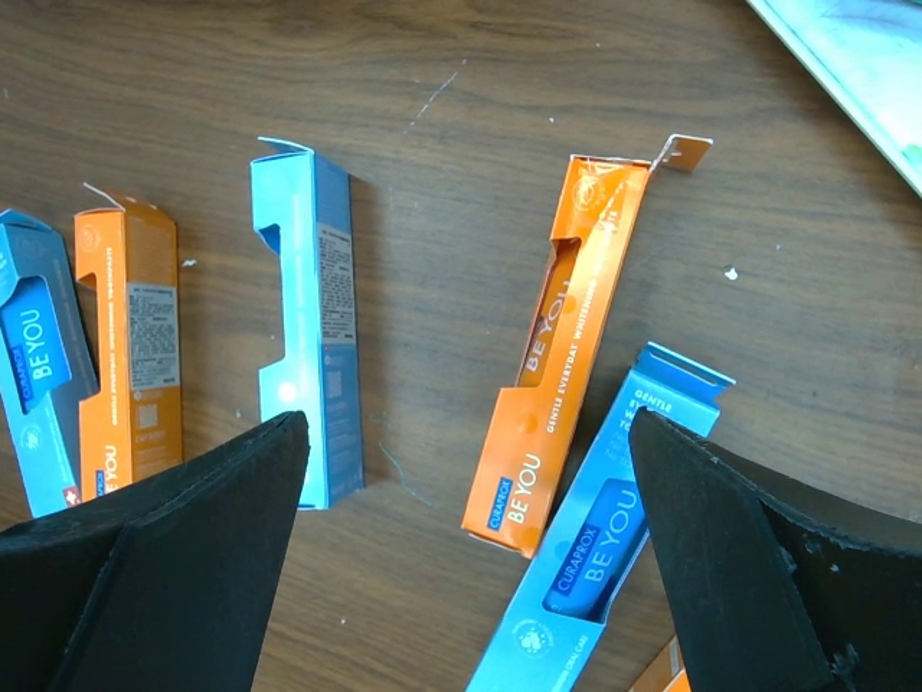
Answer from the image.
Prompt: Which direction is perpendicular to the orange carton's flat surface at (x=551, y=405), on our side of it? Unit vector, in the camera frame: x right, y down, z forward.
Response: [-0.33, 0.01, -0.95]

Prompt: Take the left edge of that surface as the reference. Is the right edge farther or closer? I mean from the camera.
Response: Closer

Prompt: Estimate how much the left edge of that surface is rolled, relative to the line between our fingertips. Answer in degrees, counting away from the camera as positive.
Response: 18

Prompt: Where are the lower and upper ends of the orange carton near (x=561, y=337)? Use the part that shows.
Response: (x=498, y=546) and (x=626, y=118)

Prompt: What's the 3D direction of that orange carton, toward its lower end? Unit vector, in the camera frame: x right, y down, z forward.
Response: [-0.27, 0.96, 0.09]

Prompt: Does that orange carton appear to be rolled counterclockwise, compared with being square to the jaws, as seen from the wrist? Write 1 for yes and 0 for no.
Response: 0

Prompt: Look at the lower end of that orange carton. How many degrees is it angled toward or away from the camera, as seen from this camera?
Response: 2 degrees away from the camera

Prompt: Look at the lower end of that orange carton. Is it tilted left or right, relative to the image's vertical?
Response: Left

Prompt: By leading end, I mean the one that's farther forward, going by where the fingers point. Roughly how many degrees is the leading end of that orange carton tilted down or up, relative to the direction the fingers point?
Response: 46 degrees up

